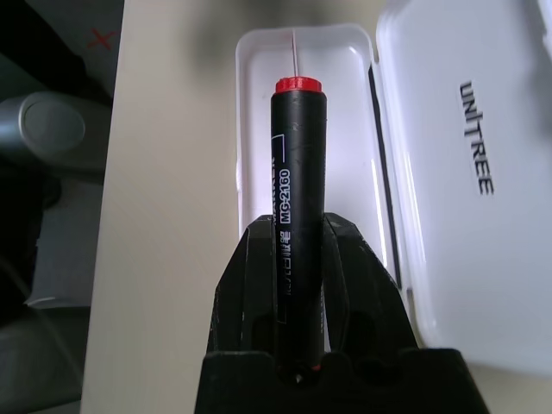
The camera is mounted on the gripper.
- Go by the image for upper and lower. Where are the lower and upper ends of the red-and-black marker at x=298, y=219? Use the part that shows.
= x=299, y=365 and x=297, y=77
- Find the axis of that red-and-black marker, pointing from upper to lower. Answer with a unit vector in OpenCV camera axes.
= (0.01, 1.00, 0.08)
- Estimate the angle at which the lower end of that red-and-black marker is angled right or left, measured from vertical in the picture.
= 0 deg.
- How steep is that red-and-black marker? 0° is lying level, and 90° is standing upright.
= 17 deg.
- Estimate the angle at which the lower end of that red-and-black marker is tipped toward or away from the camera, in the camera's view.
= Away by 8 deg.
